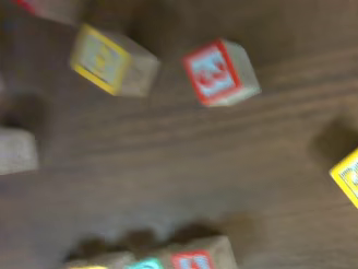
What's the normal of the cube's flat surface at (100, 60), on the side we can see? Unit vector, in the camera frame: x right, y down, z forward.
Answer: x=-0.54, y=0.09, z=-0.84
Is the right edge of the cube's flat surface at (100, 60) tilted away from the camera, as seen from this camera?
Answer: No
